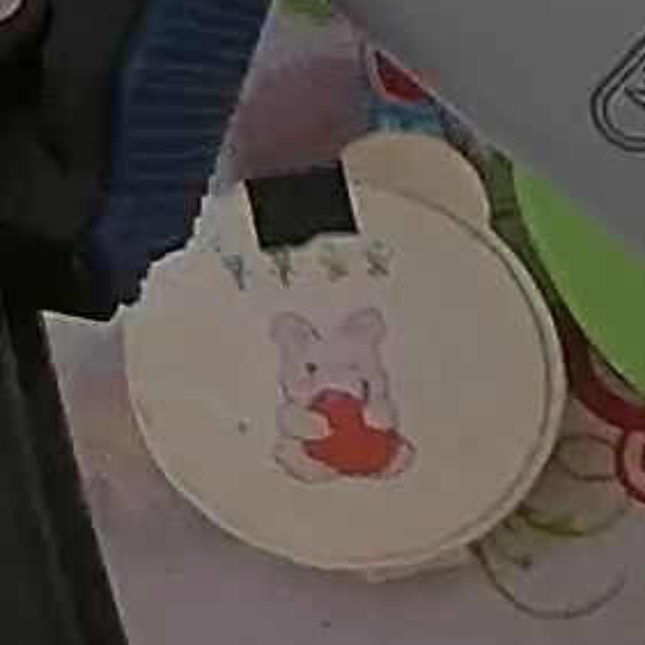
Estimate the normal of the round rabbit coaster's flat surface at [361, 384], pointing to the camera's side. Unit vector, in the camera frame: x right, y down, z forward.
(-0.20, 0.01, -0.98)
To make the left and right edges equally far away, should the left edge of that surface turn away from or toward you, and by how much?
turn it 10° toward me
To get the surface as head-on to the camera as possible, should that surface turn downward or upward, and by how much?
turn it 4° upward
